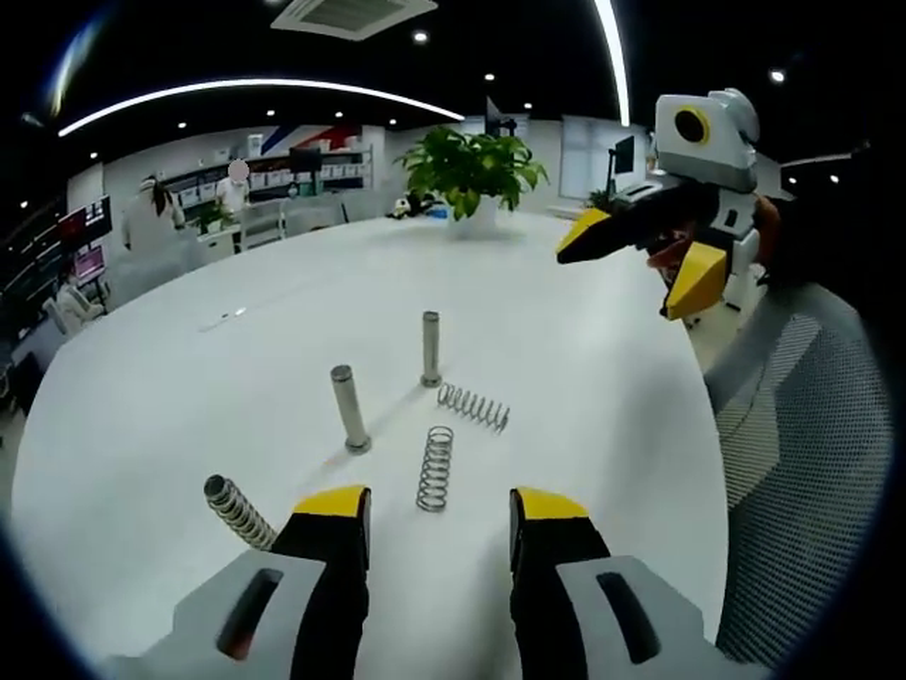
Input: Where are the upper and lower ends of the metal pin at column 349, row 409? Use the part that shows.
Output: column 339, row 365 and column 361, row 453
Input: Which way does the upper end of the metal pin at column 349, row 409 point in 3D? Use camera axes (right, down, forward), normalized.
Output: [0.04, -0.86, -0.51]
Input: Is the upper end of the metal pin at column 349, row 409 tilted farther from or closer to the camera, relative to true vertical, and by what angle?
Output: Closer by 2 degrees
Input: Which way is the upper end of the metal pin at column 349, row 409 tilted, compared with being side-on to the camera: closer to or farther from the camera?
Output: Closer
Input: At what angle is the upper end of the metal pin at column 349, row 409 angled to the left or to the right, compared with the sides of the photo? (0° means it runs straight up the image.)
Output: Left by 14 degrees
